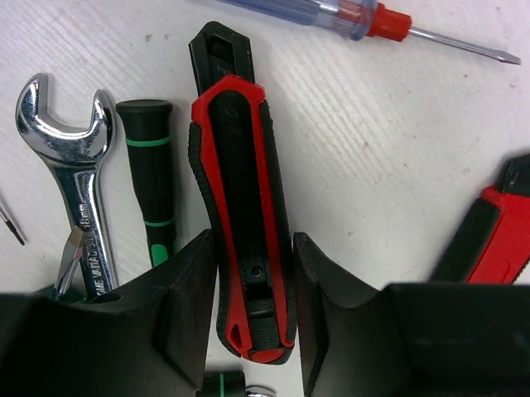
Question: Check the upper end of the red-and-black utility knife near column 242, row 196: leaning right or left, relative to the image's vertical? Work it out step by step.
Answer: Ends: upper column 216, row 22; lower column 268, row 366
Result: left

